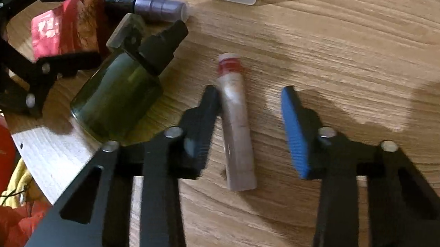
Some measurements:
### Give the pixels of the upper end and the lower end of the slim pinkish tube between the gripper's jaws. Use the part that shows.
(229, 53) and (242, 191)

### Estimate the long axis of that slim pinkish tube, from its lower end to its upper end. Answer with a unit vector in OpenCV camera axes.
x=-0.07, y=-0.99, z=0.14

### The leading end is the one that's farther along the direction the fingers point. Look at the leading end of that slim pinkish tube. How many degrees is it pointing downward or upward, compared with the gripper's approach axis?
45° upward

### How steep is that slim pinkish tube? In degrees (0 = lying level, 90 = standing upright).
7°

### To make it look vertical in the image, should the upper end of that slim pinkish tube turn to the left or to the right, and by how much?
turn it 6° to the right

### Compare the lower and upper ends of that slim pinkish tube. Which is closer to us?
the lower end

